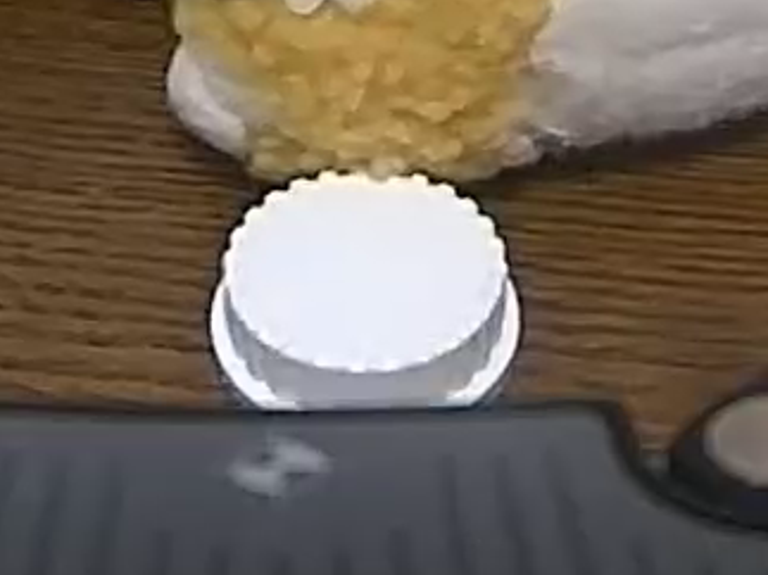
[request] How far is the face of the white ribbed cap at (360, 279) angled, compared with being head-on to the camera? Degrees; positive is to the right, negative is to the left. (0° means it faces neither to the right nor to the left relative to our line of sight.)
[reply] 0
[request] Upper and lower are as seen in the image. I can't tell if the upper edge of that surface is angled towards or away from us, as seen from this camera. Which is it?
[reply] Away from us.
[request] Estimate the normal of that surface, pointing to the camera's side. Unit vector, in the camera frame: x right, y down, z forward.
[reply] [0.00, -0.64, -0.77]
